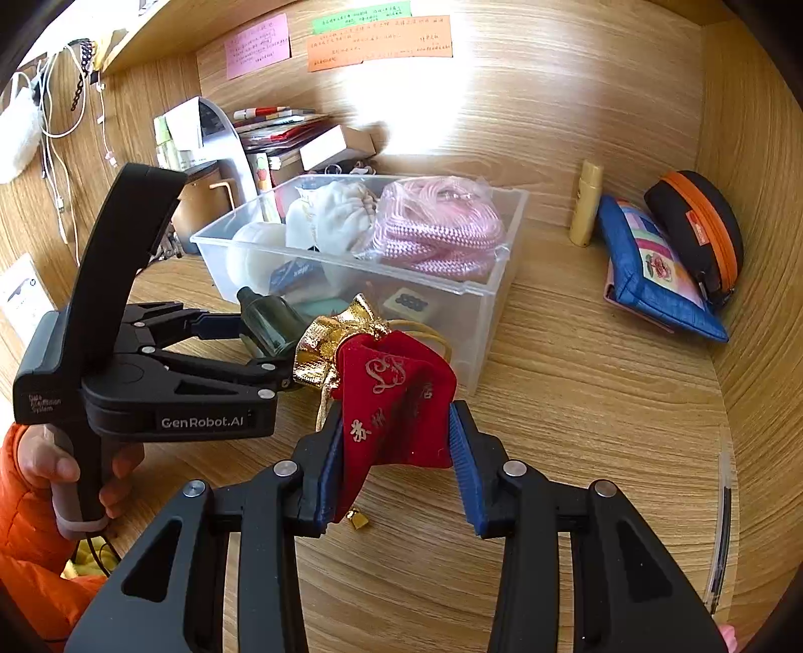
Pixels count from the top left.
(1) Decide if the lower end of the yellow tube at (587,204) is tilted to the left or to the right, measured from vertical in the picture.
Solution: to the left
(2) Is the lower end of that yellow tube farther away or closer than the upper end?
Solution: farther away
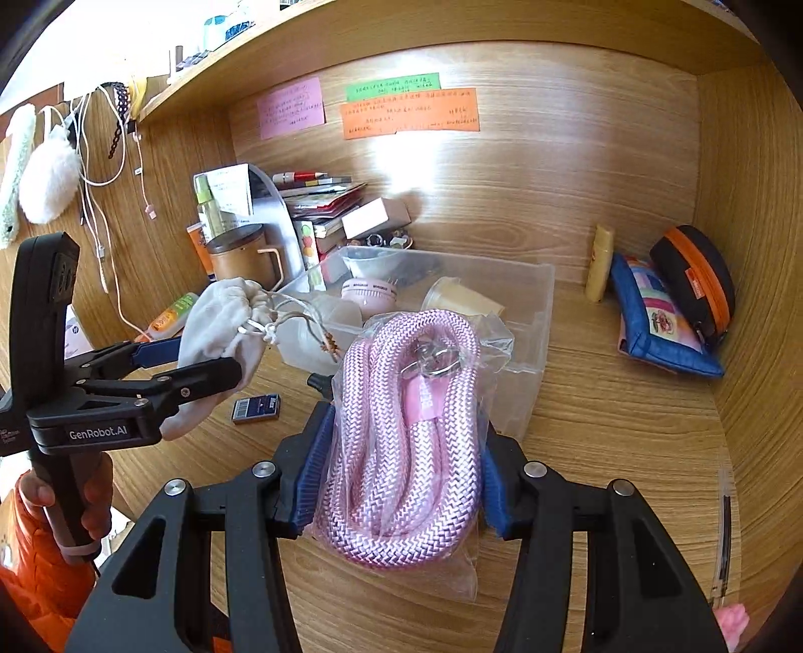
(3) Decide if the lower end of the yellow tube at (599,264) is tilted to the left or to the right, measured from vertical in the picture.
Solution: to the left
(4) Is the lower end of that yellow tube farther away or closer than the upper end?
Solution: farther away
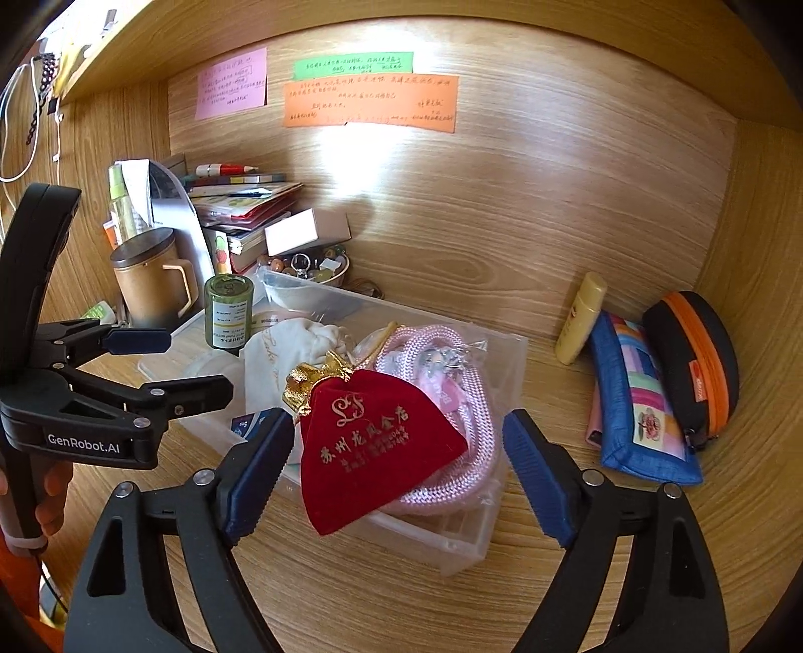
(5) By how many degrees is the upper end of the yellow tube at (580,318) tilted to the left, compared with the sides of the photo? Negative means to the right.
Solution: -22
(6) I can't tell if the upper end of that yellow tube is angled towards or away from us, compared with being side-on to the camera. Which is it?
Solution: towards us
